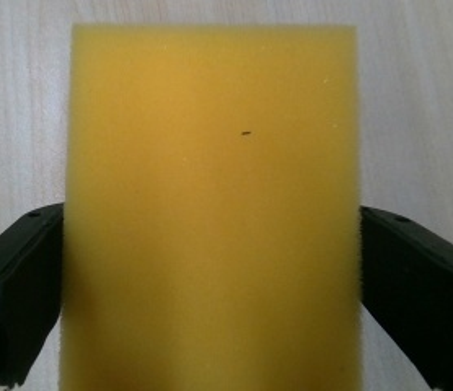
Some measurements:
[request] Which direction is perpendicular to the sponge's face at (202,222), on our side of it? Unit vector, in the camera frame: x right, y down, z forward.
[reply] (0.12, -0.05, -0.99)
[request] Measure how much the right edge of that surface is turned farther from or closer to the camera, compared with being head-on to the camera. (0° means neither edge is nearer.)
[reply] 3° farther from the camera
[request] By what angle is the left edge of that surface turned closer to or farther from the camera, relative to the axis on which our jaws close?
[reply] 1° farther from the camera
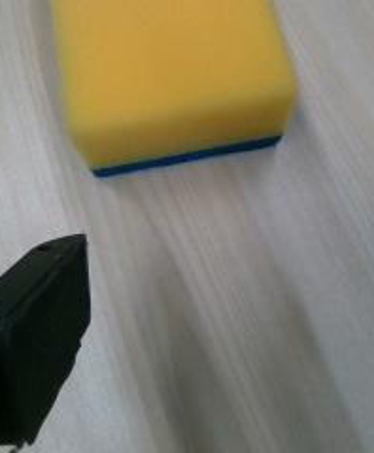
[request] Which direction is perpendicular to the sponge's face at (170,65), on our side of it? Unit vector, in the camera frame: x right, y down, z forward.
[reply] (-0.03, -0.23, -0.97)
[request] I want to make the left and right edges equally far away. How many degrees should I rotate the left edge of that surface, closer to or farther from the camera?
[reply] turn it 4° closer to the camera
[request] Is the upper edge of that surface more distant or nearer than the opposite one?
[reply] more distant
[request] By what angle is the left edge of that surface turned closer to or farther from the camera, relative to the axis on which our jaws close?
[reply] 0°
